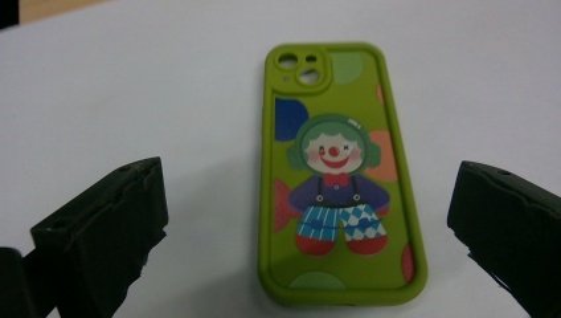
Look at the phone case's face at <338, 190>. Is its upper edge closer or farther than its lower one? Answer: farther
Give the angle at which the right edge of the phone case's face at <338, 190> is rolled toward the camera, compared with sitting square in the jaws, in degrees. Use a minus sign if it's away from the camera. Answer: 2
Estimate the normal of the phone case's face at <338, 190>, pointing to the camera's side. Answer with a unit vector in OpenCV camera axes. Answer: (-0.04, -0.42, -0.90)
